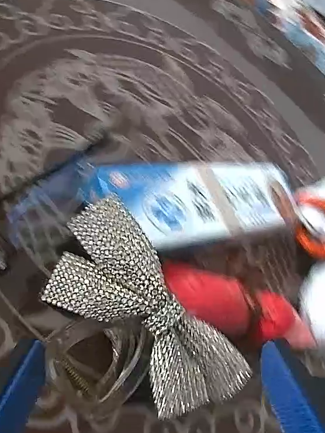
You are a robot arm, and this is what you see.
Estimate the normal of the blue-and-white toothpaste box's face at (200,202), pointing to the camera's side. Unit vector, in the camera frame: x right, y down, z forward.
(0.51, -0.41, -0.75)
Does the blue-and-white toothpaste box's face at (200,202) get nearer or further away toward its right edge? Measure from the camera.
Further away.
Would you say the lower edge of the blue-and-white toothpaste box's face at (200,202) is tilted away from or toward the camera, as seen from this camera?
Toward.
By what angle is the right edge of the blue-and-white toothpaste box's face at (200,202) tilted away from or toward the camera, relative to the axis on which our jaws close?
Away by 28 deg.
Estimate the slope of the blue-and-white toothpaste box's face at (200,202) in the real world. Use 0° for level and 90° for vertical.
3 deg.
